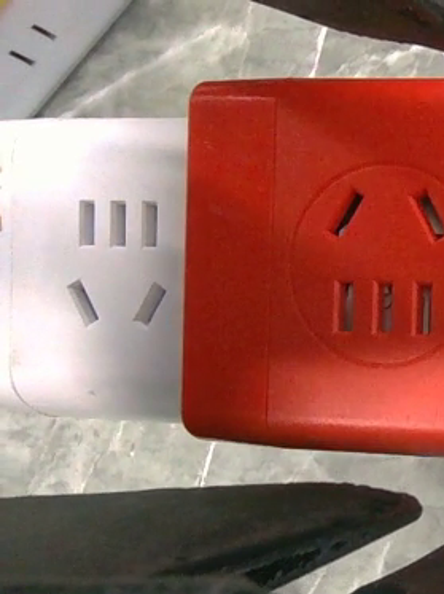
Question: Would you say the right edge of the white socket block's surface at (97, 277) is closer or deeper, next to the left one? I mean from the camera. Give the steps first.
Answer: Normal (right, down, forward): [-0.60, 0.02, -0.80]
Result: closer

